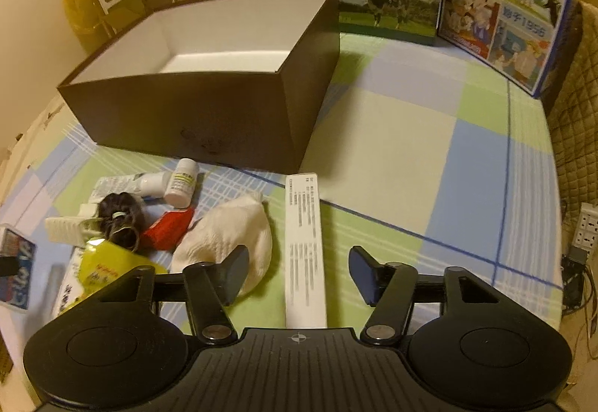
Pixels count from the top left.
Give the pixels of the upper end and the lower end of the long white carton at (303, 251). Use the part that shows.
(299, 173) and (306, 329)
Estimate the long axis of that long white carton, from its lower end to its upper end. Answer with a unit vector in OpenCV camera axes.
[-0.03, -0.84, 0.54]
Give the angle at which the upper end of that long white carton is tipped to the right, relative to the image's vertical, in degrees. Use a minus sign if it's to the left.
-3
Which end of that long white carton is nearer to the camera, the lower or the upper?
Lower.
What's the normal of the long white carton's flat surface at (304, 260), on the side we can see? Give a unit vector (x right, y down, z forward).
[-0.09, -0.53, -0.84]
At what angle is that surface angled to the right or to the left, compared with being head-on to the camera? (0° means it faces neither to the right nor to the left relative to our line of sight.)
Left by 5°.
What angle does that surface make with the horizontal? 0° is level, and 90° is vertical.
2°.
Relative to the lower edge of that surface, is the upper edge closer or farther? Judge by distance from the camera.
Farther.
